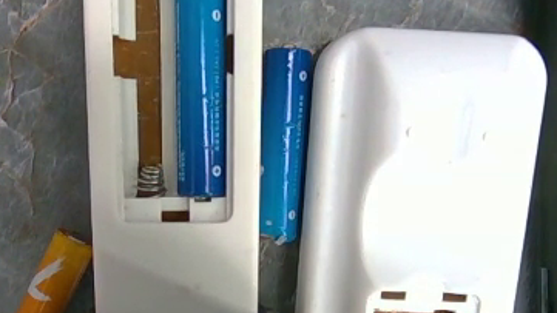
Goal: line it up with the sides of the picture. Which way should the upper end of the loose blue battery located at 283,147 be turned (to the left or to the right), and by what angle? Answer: turn it 2° left
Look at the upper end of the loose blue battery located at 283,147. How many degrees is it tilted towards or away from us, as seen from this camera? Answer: 2° away
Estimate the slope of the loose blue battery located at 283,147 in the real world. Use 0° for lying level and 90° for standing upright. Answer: 4°
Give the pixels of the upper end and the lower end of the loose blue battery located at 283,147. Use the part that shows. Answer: 287,47 and 279,242
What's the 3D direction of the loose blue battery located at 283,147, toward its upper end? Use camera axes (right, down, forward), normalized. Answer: [0.03, -1.00, 0.02]
